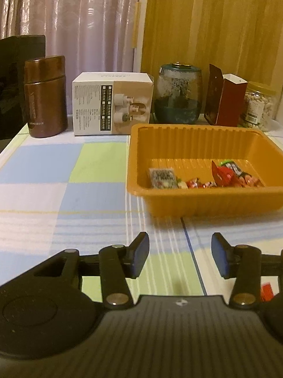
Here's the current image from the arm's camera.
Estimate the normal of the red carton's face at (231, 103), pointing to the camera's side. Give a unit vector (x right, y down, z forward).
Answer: [0.02, 0.64, -0.77]
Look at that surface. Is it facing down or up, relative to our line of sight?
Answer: Down.
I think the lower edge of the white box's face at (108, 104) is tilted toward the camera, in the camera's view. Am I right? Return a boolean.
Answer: False
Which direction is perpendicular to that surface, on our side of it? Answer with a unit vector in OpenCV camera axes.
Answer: [0.09, 0.60, -0.80]
